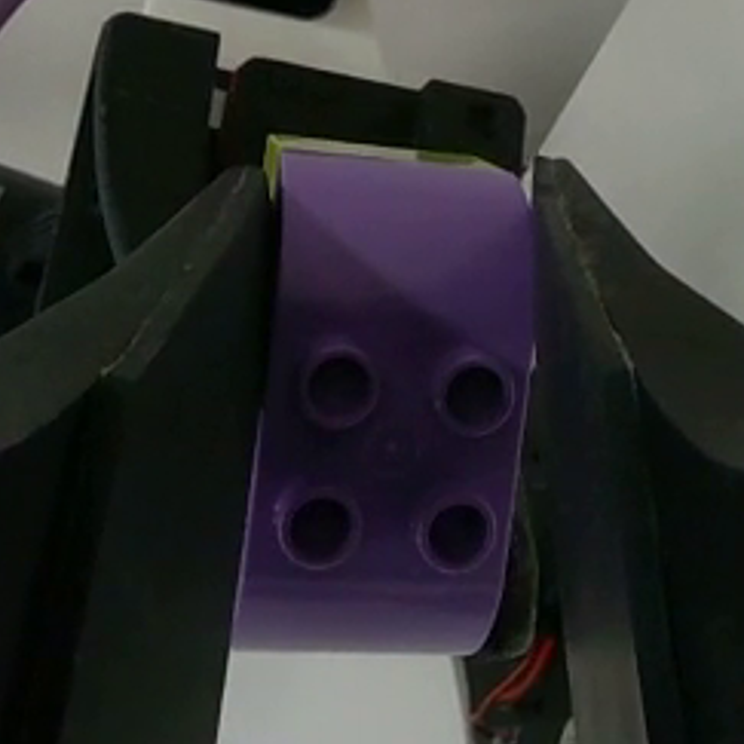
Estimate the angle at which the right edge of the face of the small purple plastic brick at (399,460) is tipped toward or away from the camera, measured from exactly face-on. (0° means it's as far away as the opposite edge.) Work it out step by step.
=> Normal (right, down, forward): [0.05, 0.27, -0.96]
Result: Away by 5°
